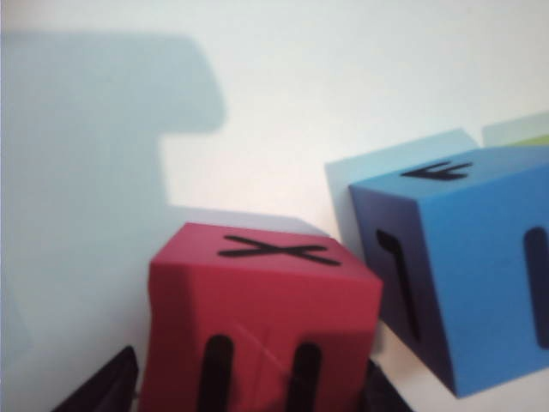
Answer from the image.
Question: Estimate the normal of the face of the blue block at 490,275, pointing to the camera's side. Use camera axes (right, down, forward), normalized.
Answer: x=0.11, y=0.11, z=-0.99

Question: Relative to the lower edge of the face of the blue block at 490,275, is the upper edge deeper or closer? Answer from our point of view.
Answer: Closer

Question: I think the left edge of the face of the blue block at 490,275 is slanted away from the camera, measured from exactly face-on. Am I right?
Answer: No

